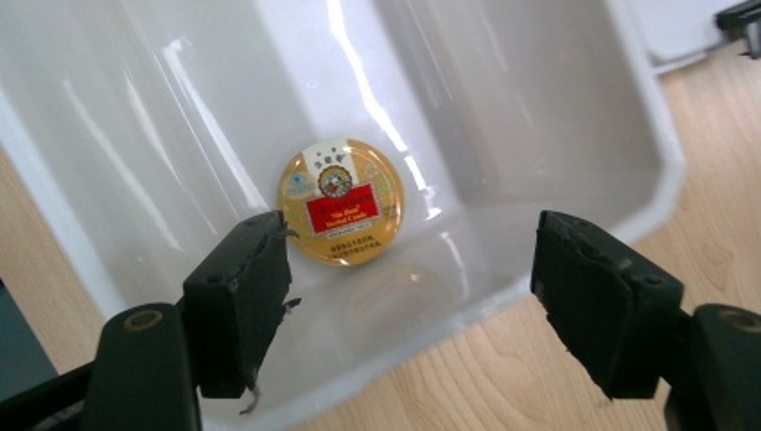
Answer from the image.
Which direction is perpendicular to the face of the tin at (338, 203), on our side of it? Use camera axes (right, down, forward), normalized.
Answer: x=0.07, y=0.06, z=-1.00
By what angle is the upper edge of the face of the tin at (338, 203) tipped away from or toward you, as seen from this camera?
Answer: toward by 2 degrees
